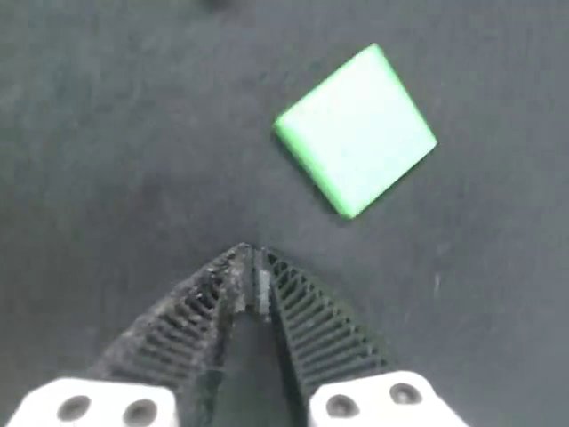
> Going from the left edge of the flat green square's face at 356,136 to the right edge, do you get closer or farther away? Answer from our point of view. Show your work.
Normal (right, down, forward): (0.26, 0.15, -0.95)
Result: farther away
